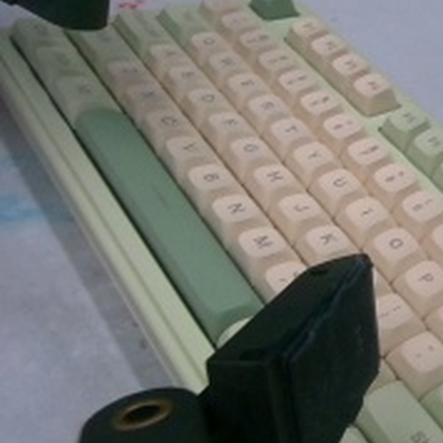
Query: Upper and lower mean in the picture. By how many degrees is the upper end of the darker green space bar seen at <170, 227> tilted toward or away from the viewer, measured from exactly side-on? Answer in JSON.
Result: {"direction": "away", "degrees": 48}
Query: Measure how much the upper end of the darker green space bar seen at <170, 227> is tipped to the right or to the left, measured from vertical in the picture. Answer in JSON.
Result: {"direction": "left", "degrees": 33}
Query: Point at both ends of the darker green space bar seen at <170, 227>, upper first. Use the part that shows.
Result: <92, 110> and <237, 329>
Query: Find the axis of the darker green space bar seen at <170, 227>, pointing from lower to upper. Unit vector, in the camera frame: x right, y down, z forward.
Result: [-0.38, -0.61, 0.69]
